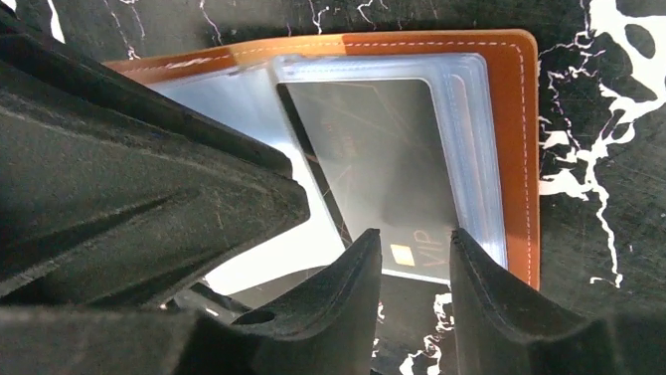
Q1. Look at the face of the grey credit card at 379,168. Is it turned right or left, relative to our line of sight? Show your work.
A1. Normal (right, down, forward): [-0.49, 0.63, -0.60]
Result: Left.

